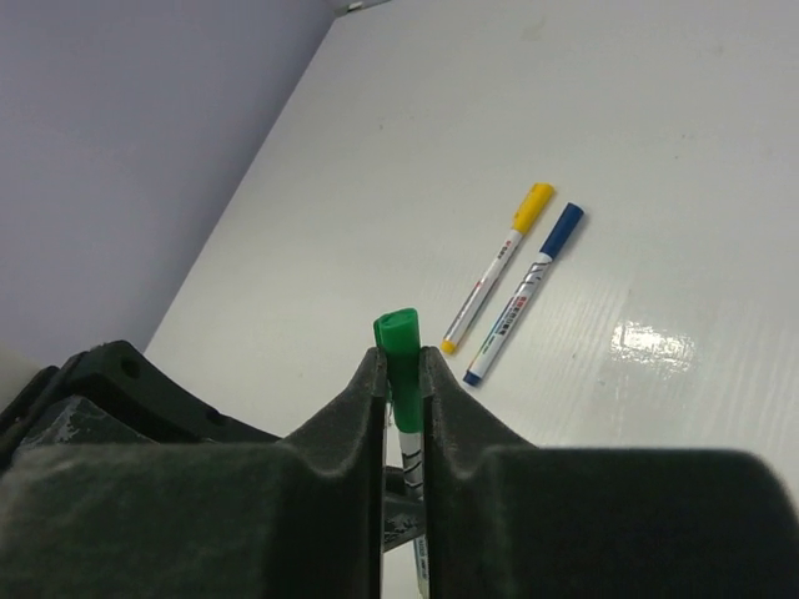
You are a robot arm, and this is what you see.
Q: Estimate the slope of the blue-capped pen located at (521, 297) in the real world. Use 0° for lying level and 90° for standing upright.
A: 0°.
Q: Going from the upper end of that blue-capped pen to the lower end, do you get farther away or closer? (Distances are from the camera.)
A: Closer.
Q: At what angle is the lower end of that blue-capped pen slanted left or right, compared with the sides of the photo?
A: Left by 31°.
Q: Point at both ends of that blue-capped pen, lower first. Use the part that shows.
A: (468, 384) and (577, 206)
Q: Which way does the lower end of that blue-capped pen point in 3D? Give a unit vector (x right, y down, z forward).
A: [-0.54, 0.84, -0.07]
